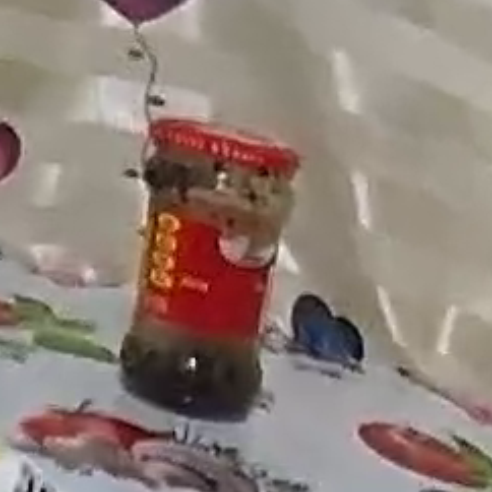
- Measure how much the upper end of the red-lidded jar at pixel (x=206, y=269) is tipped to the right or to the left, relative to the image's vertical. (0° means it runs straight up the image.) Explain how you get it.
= Ends: upper (x=218, y=123); lower (x=188, y=416)
Result: 6 degrees to the right
